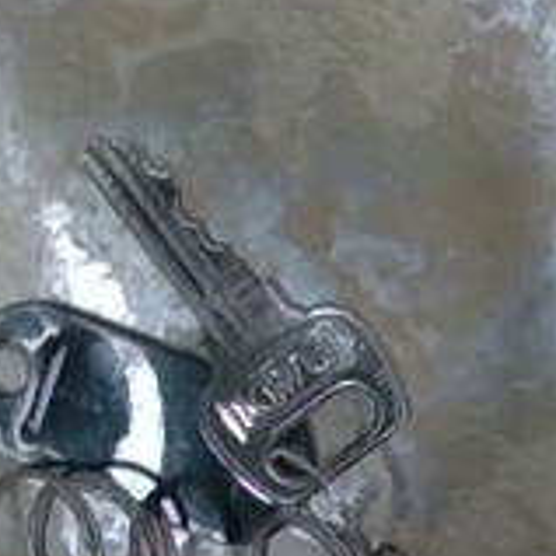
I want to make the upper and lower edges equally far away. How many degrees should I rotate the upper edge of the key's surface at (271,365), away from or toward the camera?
turn it away from the camera by 6 deg
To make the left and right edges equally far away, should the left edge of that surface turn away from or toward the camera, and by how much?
turn it toward the camera by 8 deg
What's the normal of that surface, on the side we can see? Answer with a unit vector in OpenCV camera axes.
x=-0.14, y=0.05, z=-0.99
